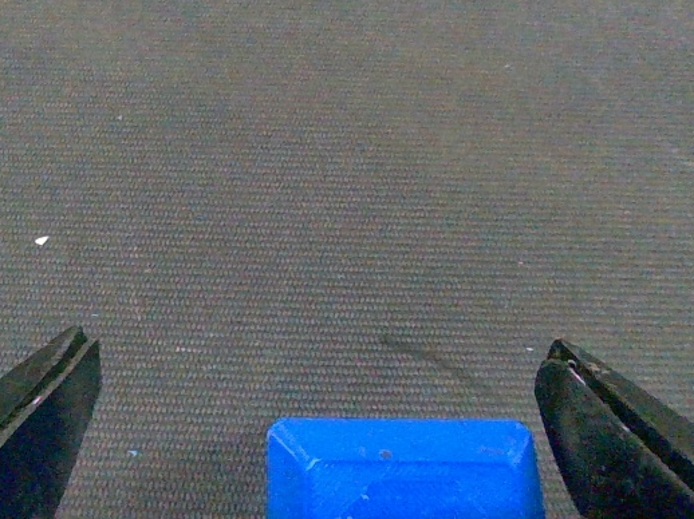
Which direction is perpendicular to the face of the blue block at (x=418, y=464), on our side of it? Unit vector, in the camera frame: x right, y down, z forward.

(0.11, -0.90, -0.42)

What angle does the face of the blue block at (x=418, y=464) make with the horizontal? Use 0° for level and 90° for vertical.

44 degrees

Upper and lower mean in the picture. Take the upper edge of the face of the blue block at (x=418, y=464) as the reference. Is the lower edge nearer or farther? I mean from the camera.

nearer

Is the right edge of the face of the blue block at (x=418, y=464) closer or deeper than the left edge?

deeper

